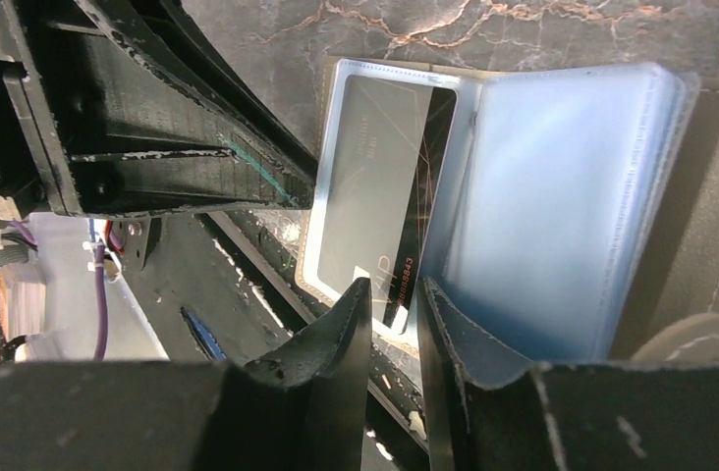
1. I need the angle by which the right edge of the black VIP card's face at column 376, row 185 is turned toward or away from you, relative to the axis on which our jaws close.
toward by 39°
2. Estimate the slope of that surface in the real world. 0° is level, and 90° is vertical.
1°
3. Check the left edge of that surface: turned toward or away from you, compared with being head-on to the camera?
away
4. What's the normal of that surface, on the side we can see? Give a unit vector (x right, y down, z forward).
[-0.70, 0.05, -0.71]
